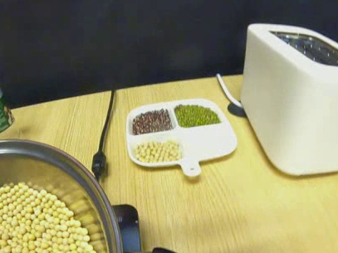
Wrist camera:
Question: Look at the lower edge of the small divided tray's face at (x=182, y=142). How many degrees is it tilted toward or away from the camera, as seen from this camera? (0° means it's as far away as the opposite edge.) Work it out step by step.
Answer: Normal (right, down, forward): x=-0.11, y=-0.80, z=-0.59
Result: 49 degrees toward the camera

